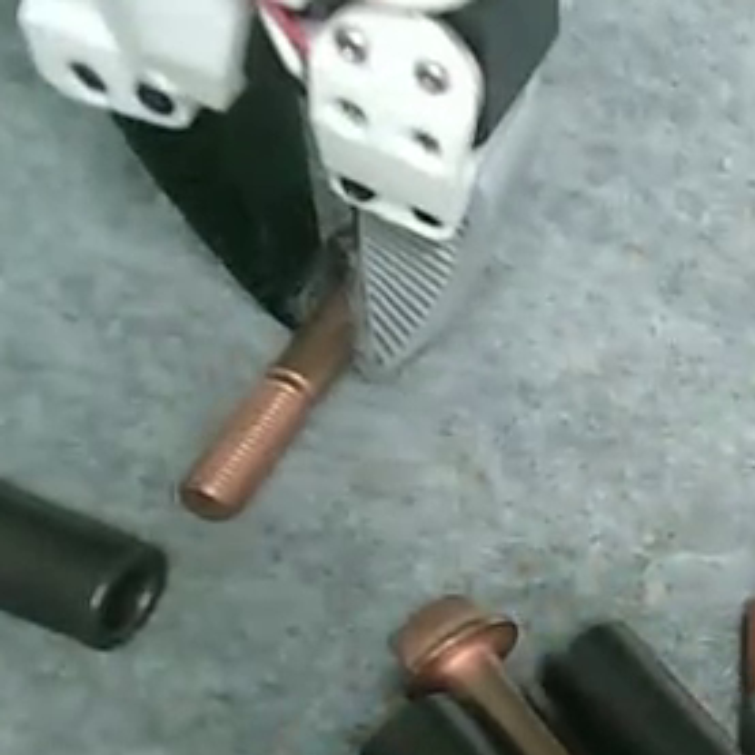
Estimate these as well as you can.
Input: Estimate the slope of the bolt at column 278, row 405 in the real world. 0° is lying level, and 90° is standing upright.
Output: 5 deg
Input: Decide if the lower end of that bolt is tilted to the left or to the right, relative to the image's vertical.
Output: left
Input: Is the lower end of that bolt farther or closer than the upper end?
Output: closer
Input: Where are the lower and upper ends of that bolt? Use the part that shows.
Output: column 200, row 517 and column 355, row 297
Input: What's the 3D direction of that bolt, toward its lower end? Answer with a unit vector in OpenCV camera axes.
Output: x=-0.43, y=0.68, z=-0.60
